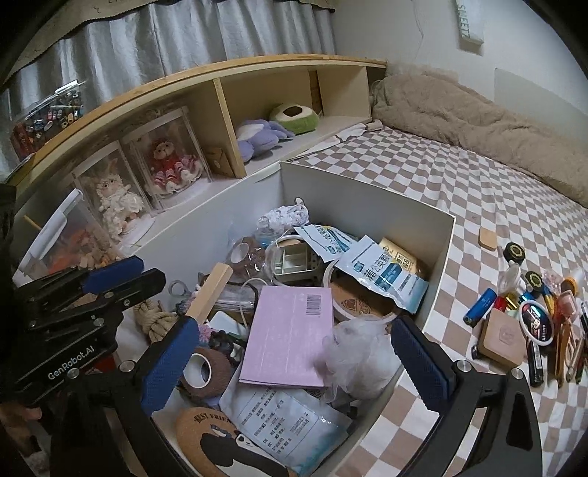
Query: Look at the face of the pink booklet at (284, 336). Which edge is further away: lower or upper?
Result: Upper
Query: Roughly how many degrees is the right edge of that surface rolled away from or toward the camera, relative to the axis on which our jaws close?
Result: Toward by 4 deg
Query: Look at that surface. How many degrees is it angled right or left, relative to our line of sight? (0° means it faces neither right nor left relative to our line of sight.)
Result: Left by 7 deg
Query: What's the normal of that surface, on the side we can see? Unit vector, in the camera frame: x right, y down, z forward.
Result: (-0.08, -0.82, -0.56)
